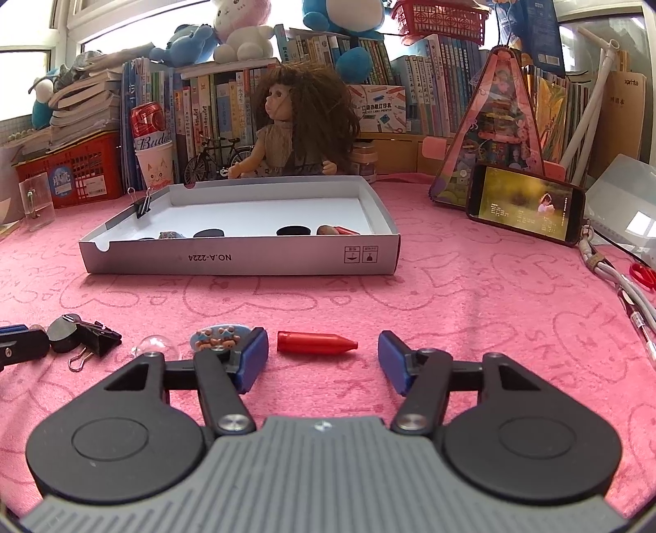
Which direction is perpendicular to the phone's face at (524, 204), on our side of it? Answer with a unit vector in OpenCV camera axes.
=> x=-0.52, y=0.07, z=-0.85
